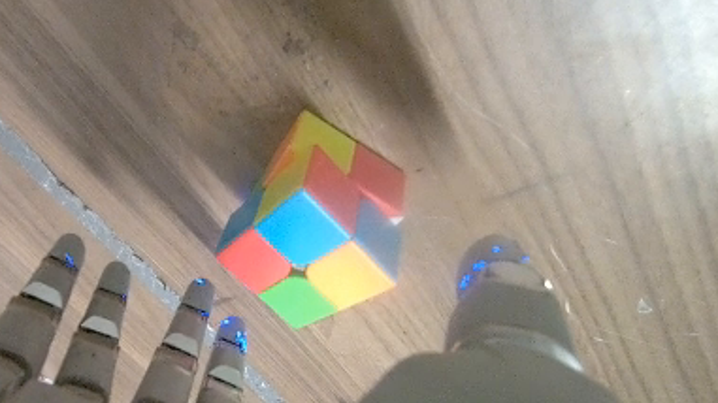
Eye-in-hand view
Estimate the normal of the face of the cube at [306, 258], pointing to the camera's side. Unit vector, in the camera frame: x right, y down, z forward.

(-0.08, 0.58, -0.81)

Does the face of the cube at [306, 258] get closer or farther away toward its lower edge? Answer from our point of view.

Farther away.

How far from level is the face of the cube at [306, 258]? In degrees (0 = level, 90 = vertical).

1°.

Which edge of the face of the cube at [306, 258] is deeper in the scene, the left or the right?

Left.

